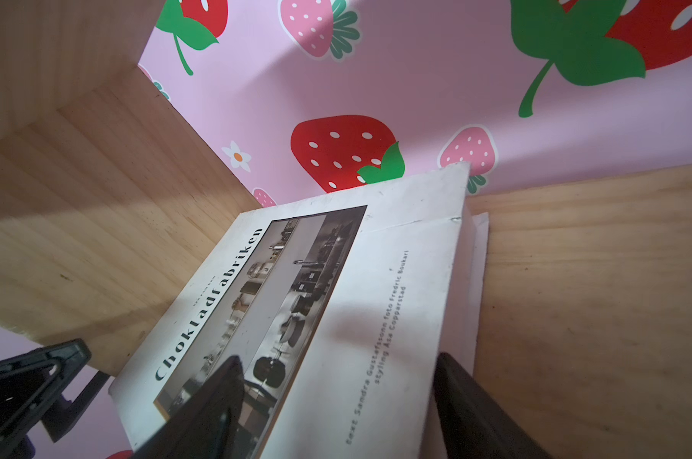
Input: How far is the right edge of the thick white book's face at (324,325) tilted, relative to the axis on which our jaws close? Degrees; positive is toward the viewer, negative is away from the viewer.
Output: 30
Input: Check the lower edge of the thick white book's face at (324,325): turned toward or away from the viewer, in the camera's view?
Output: Toward
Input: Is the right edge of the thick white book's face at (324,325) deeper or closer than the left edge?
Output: Closer
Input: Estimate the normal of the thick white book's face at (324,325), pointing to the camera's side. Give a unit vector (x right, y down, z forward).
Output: (-0.48, -0.63, -0.61)
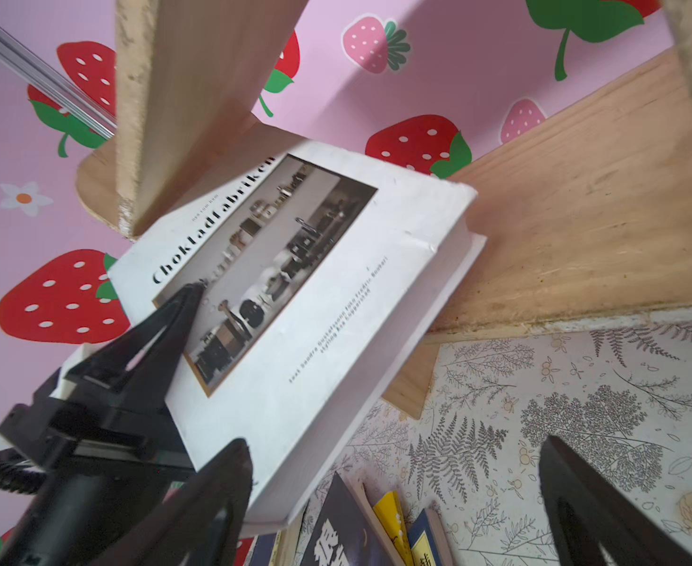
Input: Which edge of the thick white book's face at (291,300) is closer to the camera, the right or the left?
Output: Right
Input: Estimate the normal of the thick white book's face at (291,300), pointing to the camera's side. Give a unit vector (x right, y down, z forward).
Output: (-0.46, -0.48, -0.75)
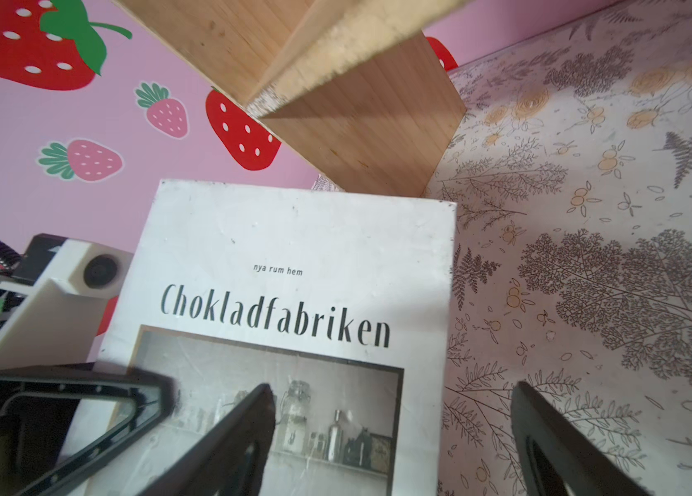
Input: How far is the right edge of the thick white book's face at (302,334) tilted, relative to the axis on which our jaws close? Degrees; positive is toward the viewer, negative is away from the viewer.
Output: 10
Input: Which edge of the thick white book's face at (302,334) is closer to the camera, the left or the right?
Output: Right
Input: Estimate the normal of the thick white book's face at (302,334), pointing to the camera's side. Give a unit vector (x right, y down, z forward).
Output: (-0.31, -0.25, -0.92)
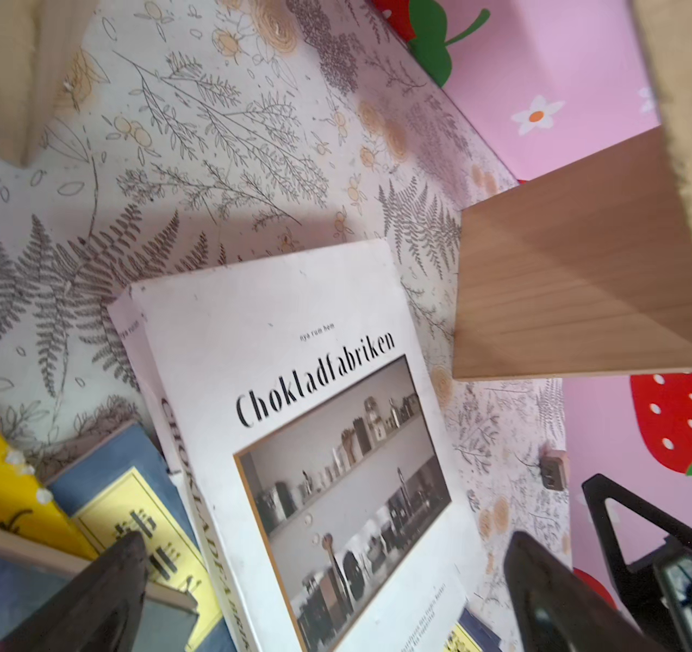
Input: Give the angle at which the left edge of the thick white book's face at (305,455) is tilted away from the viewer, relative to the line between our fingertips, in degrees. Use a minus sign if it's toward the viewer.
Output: -40
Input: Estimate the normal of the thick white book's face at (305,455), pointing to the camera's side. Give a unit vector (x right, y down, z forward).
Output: (0.68, -0.21, -0.70)
